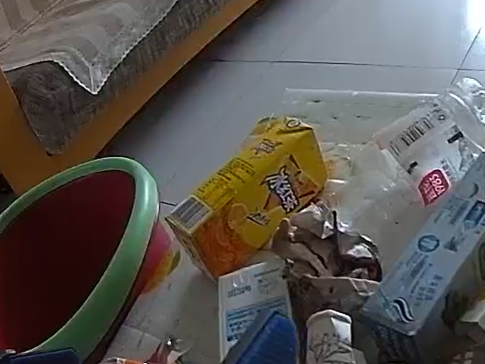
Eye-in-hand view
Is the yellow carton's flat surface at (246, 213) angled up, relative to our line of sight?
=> Nope.
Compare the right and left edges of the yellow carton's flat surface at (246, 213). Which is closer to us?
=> Left.
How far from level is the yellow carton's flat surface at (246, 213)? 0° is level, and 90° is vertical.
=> 90°.
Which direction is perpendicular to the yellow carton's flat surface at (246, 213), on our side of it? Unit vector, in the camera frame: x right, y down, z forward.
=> (0.57, 0.31, -0.76)
